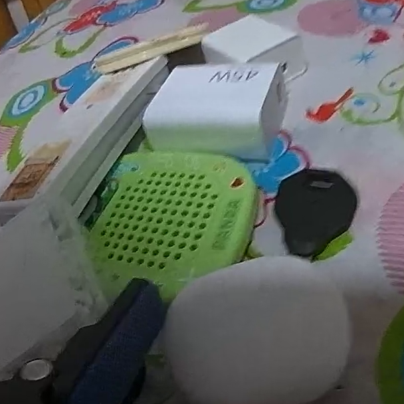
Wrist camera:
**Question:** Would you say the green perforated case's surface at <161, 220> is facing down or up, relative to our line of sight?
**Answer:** Up

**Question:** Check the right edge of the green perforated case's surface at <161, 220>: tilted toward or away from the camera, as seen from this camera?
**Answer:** Toward

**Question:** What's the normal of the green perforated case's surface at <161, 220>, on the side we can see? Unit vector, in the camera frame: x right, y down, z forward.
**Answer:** [-0.30, -0.64, -0.71]

